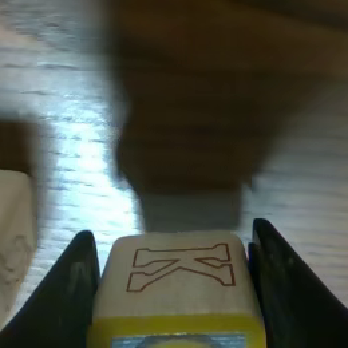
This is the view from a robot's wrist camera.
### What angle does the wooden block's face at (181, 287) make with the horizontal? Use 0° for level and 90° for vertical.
87 degrees.

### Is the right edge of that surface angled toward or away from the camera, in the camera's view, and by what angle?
Toward by 3 degrees.

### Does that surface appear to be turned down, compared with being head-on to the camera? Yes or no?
No.

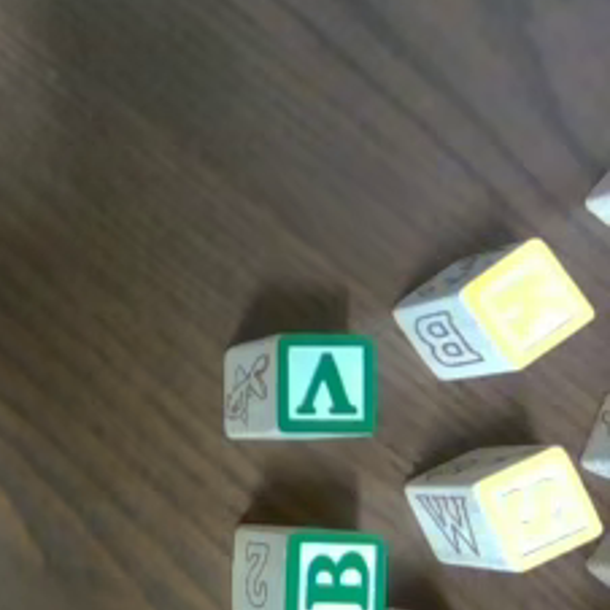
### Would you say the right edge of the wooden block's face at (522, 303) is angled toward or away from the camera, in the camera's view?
Away.

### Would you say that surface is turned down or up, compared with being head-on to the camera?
Up.

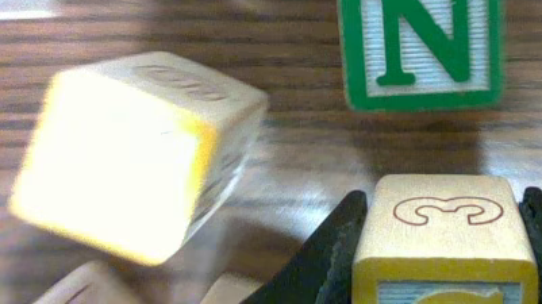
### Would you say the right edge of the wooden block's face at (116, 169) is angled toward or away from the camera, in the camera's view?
Toward.

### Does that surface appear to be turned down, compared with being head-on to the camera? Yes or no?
Yes.

